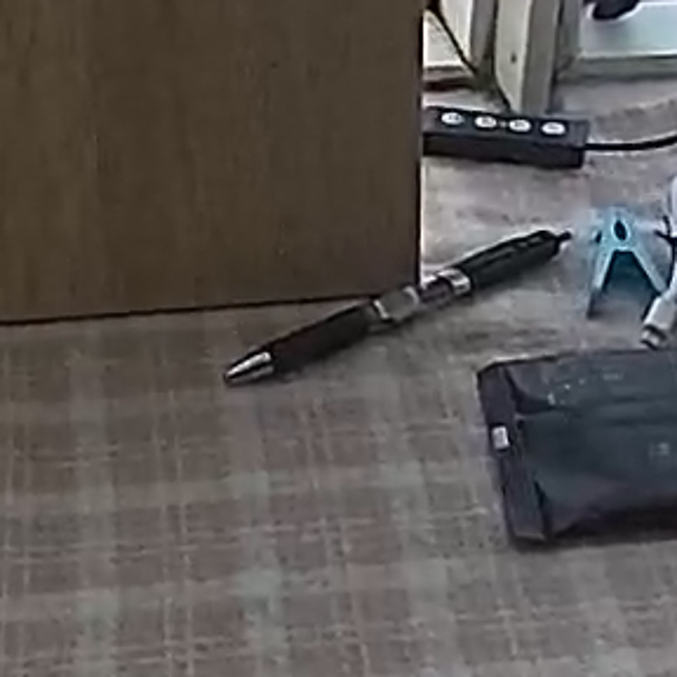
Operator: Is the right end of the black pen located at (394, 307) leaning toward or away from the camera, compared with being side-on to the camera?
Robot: away
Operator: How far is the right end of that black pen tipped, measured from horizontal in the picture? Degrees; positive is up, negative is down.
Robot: 23
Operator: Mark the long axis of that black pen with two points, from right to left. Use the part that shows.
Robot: (563, 234) and (225, 380)
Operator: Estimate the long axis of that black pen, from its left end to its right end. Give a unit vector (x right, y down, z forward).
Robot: (0.82, -0.36, 0.44)
